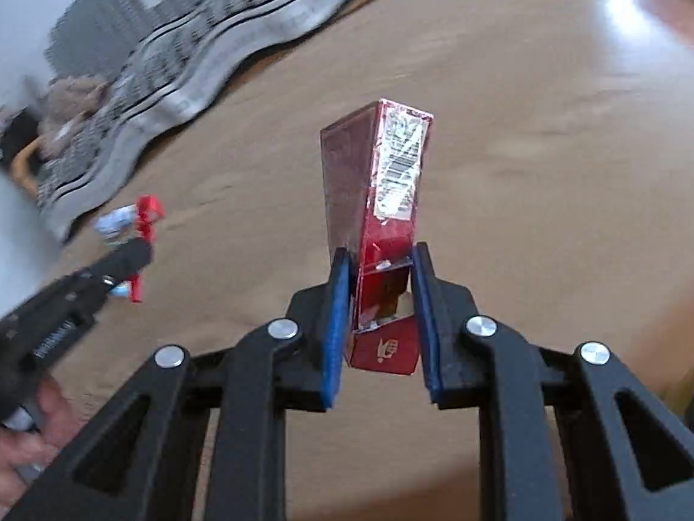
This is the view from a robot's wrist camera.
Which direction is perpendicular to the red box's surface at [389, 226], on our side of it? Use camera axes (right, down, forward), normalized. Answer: x=0.23, y=0.17, z=-0.96
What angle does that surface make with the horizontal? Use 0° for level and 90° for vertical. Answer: 57°
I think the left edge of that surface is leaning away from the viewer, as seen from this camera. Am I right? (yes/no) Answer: no
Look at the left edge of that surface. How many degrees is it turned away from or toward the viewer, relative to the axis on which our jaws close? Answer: toward by 18°
